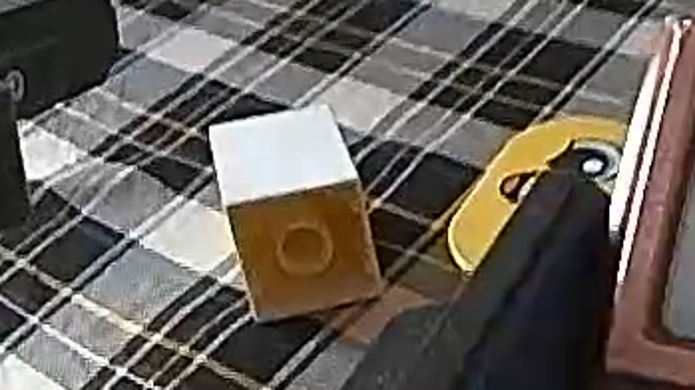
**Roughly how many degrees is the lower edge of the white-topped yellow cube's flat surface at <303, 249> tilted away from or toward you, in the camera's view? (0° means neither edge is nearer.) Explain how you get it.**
Normal (right, down, forward): x=0.17, y=0.40, z=-0.90
Result: Away from me by 26°.

